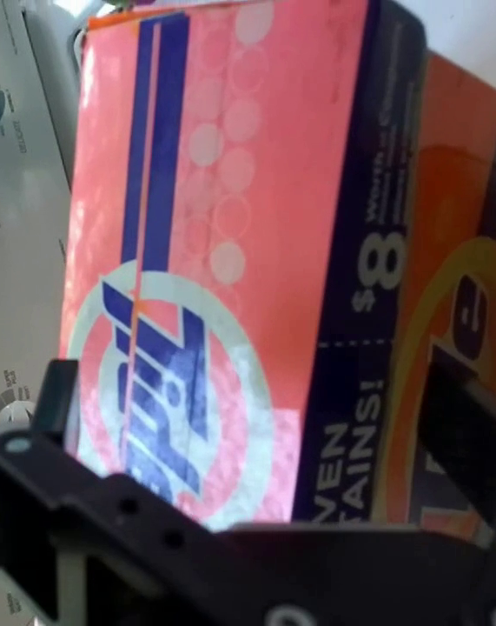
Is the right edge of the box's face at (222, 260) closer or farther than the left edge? closer
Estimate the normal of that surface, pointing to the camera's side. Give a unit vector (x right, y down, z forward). (-0.59, 0.05, -0.80)
